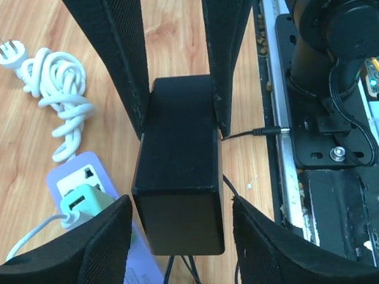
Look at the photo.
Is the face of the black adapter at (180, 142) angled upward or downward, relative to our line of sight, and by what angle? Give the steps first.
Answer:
Normal (right, down, forward): (-0.11, -0.69, -0.71)
Result: 44 degrees upward
